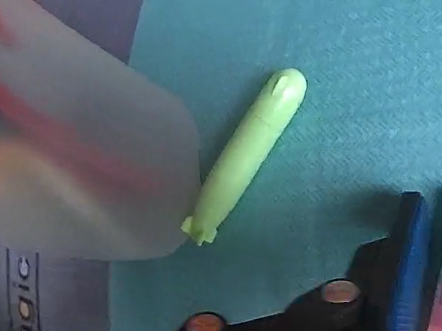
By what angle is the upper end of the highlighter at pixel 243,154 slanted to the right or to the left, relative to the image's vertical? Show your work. Ends: upper 299,71; lower 192,239
Result: right by 33 deg
